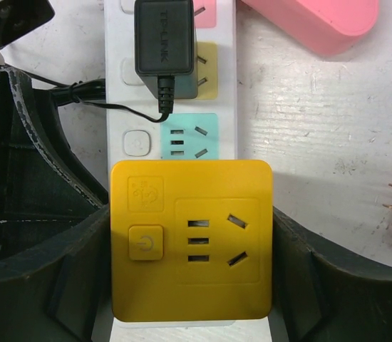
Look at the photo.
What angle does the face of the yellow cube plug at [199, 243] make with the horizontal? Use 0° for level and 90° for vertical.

22°

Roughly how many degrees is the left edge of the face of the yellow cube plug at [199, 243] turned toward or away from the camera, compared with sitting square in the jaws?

1° toward the camera

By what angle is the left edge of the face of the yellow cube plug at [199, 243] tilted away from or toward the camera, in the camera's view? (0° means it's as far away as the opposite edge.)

1° toward the camera

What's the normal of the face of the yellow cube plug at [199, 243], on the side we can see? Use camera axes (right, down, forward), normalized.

x=0.01, y=0.00, z=-1.00

